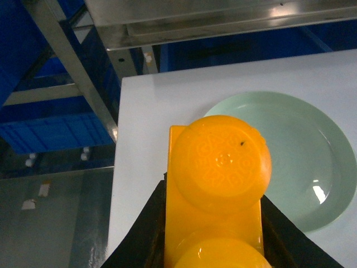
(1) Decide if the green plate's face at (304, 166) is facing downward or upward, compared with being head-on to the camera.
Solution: upward
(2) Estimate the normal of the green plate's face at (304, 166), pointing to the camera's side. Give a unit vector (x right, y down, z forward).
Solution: (-0.12, -0.54, -0.83)
